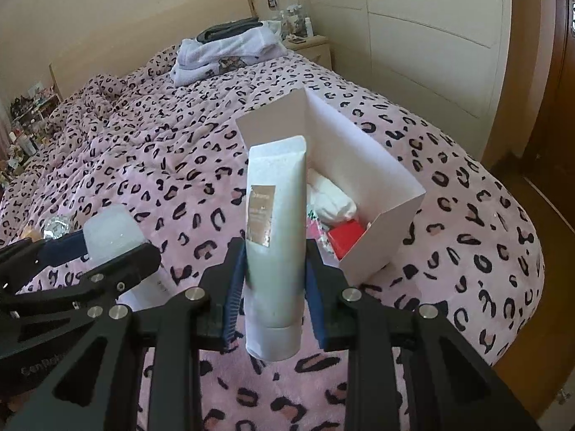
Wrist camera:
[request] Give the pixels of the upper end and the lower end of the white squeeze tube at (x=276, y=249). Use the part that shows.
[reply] (x=277, y=135) and (x=273, y=361)
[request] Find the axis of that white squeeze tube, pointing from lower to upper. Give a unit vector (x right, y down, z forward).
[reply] (0.02, -0.99, -0.15)
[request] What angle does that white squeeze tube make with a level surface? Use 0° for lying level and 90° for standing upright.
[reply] 45°
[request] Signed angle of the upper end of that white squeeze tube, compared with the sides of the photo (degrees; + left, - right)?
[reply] -1
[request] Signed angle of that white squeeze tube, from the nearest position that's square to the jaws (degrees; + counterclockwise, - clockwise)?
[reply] -1
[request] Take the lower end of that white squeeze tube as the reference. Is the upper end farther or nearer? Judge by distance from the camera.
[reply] nearer
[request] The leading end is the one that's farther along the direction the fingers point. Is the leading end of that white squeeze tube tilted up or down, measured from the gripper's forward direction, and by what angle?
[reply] up by 75°
